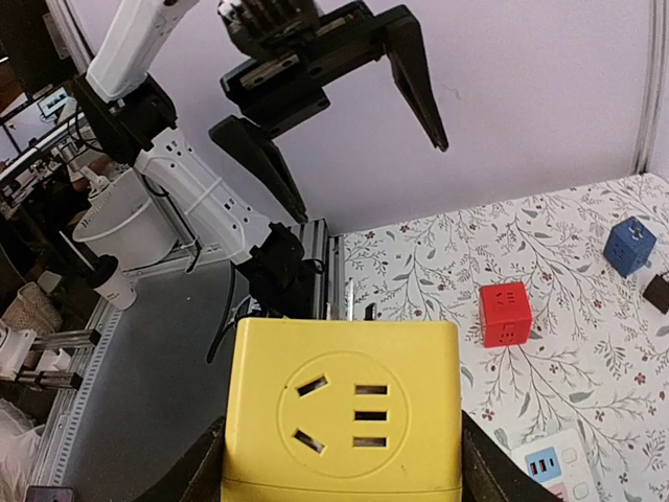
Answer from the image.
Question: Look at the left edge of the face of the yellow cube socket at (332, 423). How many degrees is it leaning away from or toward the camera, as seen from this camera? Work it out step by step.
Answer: Normal (right, down, forward): (-0.05, -0.43, -0.90)
Result: 3° away.

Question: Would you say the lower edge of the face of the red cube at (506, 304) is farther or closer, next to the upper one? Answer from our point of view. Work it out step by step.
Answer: Normal (right, down, forward): (-0.28, -0.71, -0.65)
Result: Closer.

